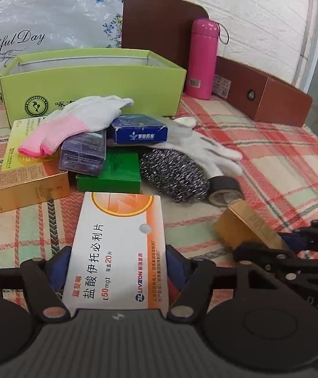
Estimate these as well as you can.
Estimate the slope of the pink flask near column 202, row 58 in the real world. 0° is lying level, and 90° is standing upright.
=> 81 deg
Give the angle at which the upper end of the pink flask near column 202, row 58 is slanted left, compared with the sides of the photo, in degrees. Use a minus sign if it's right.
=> -4
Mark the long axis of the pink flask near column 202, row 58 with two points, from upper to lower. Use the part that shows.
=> column 204, row 18 and column 198, row 98
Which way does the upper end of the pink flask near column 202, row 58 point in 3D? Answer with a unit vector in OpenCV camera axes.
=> (0.10, -0.78, -0.62)
